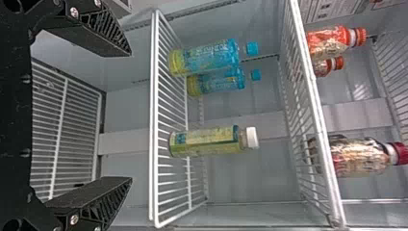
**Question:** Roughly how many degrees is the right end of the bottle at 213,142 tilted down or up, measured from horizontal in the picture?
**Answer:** up by 7°

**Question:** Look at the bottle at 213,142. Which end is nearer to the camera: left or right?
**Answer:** right

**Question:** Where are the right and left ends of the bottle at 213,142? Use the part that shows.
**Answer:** 257,136 and 169,147

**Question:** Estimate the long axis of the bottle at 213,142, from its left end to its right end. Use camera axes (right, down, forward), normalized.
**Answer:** x=0.97, y=-0.14, z=-0.20

